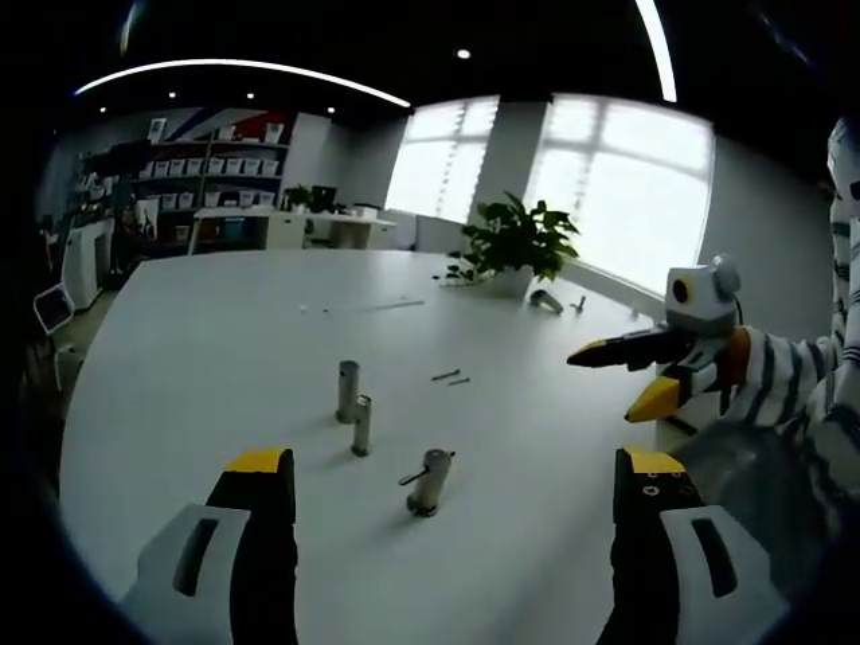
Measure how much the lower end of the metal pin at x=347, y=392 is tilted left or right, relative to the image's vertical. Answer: Left by 3 deg.
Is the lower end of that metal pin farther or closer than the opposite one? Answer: Farther.
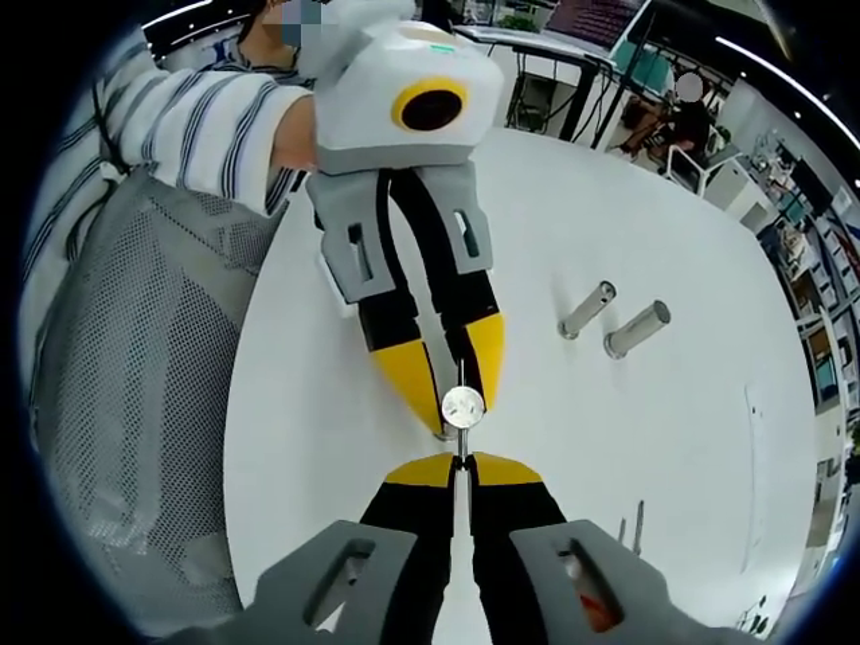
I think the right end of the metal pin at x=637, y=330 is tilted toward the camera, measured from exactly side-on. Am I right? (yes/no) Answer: Yes.
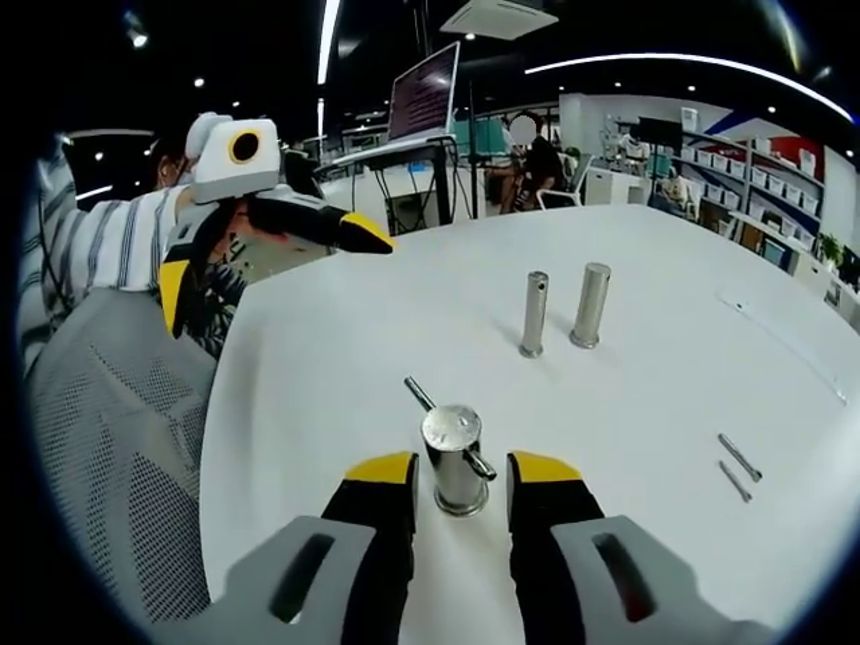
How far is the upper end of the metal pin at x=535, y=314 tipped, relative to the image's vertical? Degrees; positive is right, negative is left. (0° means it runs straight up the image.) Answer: 6
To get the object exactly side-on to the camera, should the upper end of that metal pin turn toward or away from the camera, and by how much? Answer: Turn it away from the camera by 33 deg.
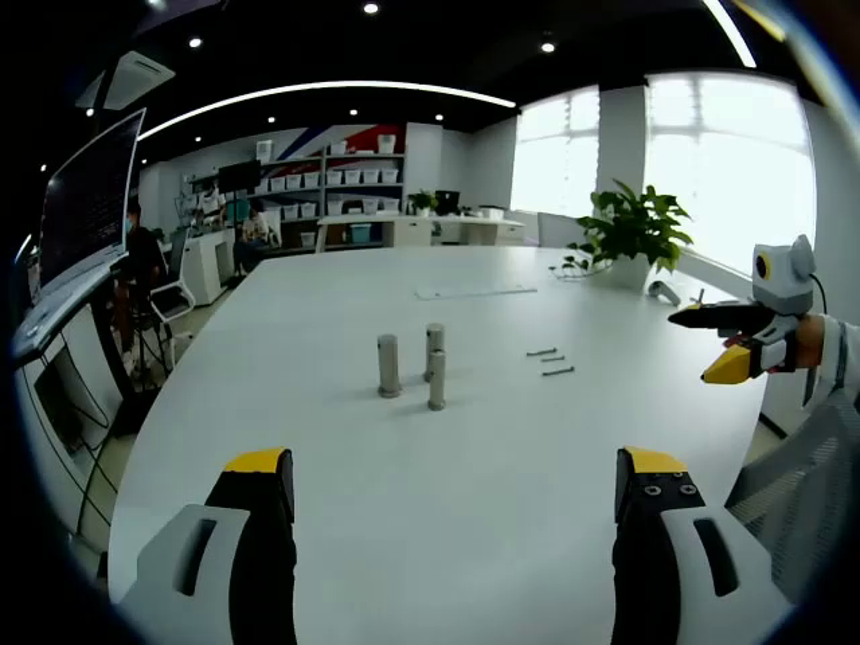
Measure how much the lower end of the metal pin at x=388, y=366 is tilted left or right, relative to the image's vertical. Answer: Right by 4 deg.
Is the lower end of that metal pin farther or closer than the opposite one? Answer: Farther.
